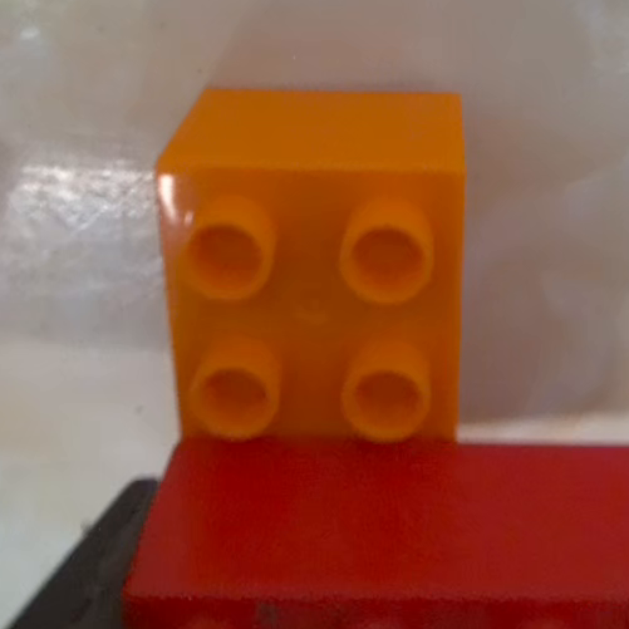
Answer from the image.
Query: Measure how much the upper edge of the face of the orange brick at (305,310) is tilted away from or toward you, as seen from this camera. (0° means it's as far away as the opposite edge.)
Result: 28 deg toward.
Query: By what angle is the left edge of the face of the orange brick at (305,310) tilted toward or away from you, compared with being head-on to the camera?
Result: 6 deg away.
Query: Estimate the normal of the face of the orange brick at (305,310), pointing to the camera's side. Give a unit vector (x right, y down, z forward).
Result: [-0.08, 0.47, -0.88]
